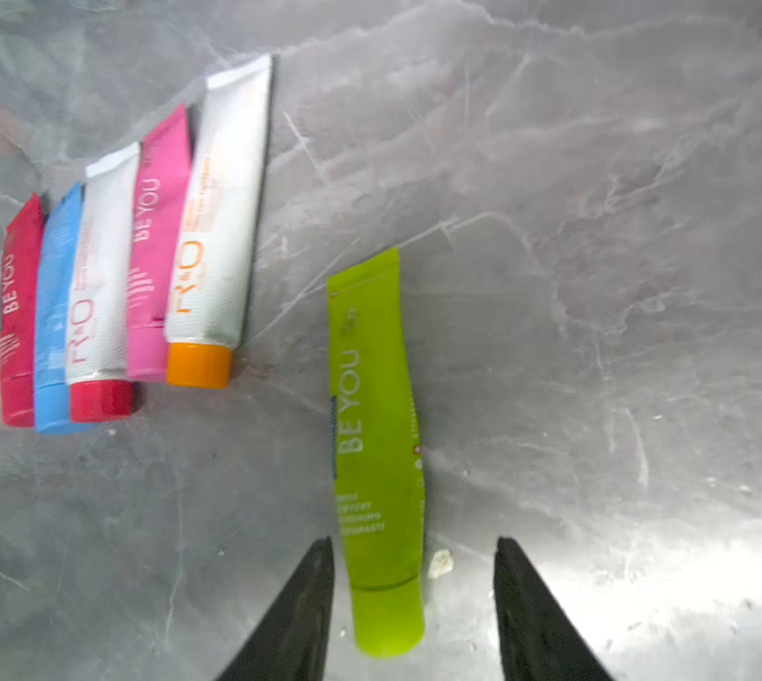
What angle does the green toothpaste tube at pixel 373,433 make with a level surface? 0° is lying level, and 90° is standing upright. 4°
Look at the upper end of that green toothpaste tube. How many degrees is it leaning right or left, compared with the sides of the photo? 4° left
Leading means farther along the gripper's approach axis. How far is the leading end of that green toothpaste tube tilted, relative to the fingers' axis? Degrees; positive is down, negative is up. -52
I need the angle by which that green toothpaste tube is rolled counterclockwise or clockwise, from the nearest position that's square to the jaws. 8° counterclockwise
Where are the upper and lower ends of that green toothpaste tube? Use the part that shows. 359,250 and 390,656
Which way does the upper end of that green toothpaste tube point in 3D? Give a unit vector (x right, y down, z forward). (-0.09, -0.97, 0.21)
